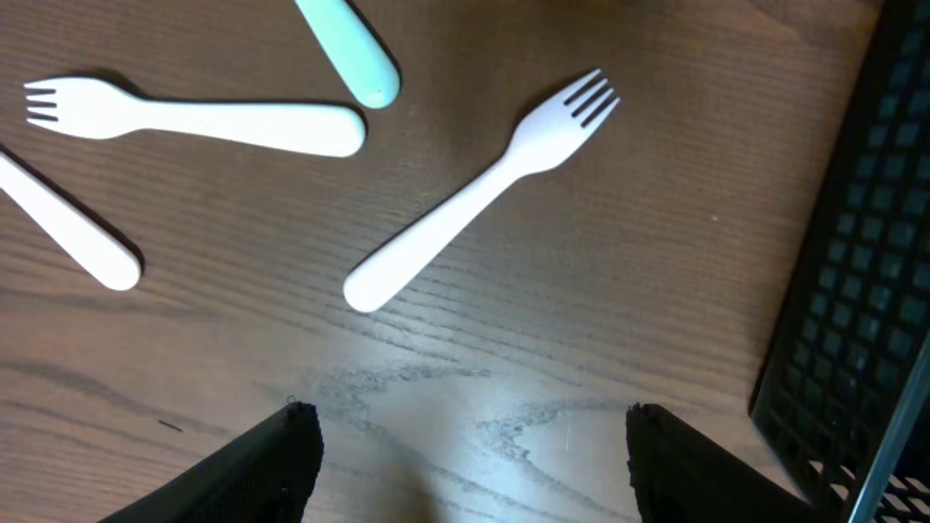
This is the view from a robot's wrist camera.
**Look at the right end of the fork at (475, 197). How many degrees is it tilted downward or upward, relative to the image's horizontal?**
40 degrees upward

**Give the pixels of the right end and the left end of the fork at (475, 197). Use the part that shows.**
(611, 85) and (348, 303)

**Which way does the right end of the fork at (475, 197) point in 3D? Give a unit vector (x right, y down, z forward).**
x=0.76, y=-0.61, z=-0.22

